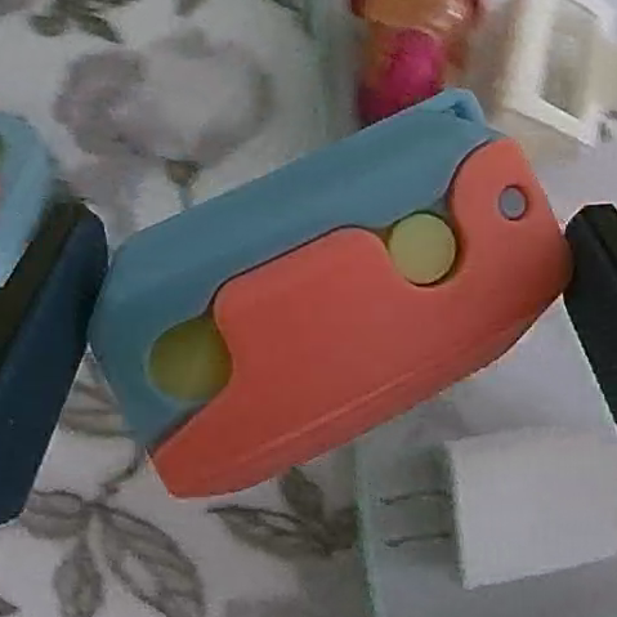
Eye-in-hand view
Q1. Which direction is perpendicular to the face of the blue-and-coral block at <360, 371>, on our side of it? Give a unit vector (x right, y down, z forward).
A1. [0.10, 0.04, -0.99]

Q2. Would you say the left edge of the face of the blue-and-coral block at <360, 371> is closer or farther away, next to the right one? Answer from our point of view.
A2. Closer.

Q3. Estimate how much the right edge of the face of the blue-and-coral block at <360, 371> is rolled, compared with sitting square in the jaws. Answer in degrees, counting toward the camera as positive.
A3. -7

